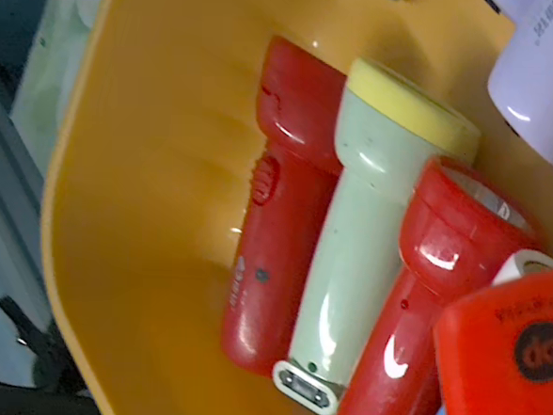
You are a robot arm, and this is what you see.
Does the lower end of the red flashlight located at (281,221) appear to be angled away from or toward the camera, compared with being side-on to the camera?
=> Away from the camera
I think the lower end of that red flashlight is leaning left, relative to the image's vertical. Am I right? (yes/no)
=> Yes
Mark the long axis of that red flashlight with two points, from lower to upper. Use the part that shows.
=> (249,371) and (316,56)
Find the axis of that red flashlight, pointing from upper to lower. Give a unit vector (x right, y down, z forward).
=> (-0.29, 0.92, 0.24)
